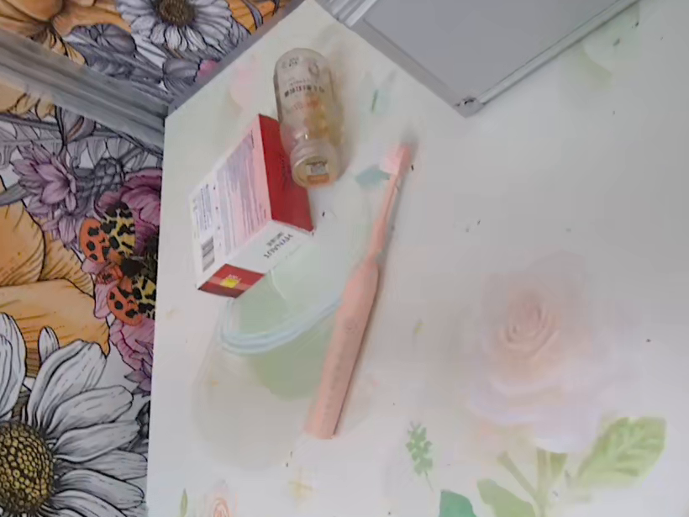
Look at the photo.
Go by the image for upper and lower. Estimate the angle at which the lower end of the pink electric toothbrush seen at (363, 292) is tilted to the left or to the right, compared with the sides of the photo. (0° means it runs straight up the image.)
17° left
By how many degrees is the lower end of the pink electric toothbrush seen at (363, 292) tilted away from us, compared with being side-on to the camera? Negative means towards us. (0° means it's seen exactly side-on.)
-1
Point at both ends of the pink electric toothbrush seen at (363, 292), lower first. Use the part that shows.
(319, 438) and (409, 136)
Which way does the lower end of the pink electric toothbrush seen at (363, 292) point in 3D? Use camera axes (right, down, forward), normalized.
[-0.31, 0.95, -0.06]
